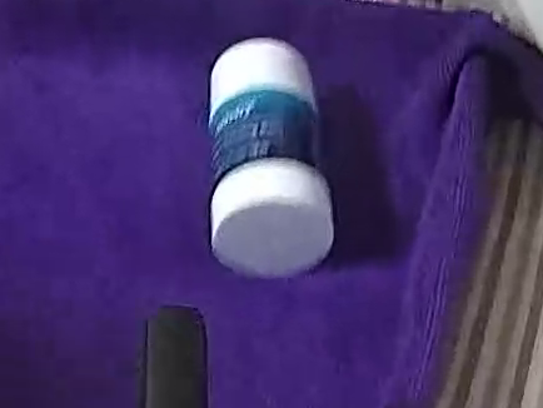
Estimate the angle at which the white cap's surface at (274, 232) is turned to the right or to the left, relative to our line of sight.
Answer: 3 degrees right
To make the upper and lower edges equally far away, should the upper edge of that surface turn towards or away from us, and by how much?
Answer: turn it 46 degrees away from us
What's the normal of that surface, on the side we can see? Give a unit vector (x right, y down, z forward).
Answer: (0.04, 0.69, -0.72)
